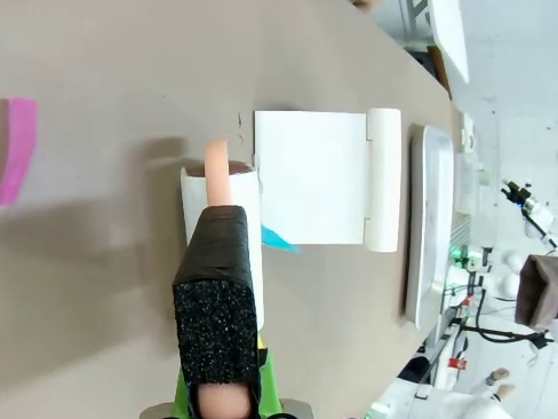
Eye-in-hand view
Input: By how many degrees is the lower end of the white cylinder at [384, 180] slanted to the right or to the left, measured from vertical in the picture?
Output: 2° left
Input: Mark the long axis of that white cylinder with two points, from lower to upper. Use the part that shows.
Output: [379, 251] and [385, 108]
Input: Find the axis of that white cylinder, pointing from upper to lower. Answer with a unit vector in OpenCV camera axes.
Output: [-0.03, 0.99, 0.11]
